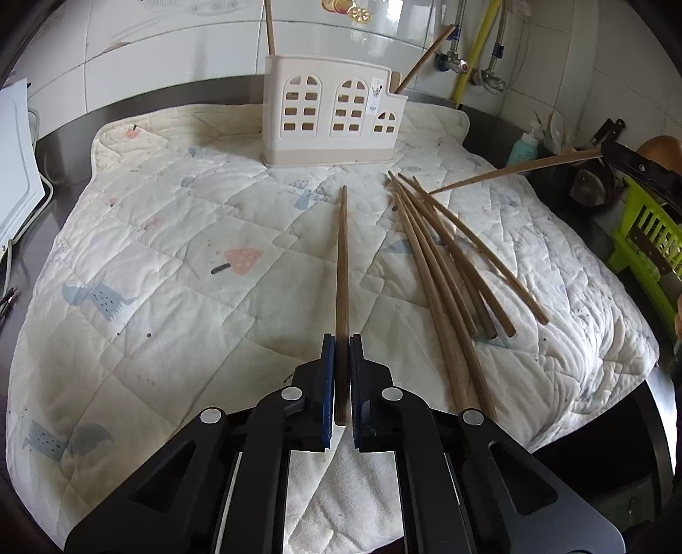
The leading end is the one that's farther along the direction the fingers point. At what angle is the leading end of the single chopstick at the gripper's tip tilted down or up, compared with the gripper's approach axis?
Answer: Up by 25°.
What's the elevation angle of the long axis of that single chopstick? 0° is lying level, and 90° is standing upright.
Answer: 5°.
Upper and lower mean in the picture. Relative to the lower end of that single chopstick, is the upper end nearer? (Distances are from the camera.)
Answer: No.
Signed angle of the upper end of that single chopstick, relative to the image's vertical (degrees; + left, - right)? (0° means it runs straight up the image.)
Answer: 0
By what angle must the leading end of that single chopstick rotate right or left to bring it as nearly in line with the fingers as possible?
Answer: 0°.
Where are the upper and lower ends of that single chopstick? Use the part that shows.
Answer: 343,185 and 342,425
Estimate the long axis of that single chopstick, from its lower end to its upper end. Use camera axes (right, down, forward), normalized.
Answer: x=0.01, y=-0.65, z=0.76
